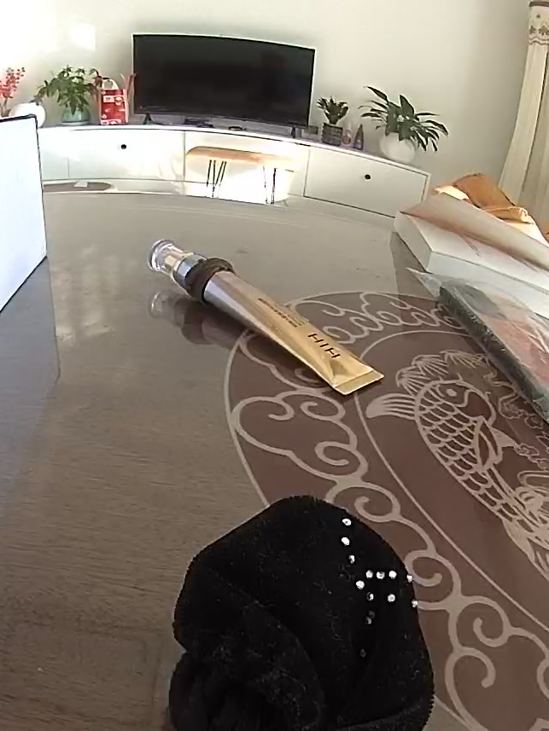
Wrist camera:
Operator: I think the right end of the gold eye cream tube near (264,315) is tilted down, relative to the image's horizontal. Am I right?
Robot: yes
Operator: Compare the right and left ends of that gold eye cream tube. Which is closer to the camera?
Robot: the right end
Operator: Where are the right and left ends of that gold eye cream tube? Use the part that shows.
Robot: (369,393) and (152,248)
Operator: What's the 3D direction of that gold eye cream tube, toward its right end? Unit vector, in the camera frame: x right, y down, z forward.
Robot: [0.73, 0.55, -0.41]
